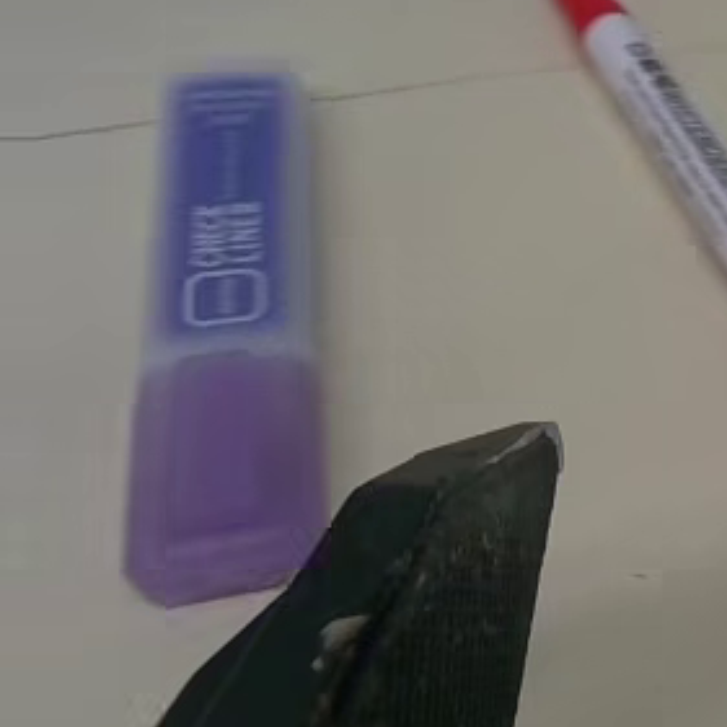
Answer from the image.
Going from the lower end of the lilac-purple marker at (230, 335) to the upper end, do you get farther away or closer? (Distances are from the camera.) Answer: Farther away.
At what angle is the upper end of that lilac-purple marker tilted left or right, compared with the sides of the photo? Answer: Right by 2 degrees.
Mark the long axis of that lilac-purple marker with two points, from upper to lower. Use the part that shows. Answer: (241, 67) and (222, 601)
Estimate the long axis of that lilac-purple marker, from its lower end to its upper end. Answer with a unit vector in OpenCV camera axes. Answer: (-0.04, -0.80, 0.59)
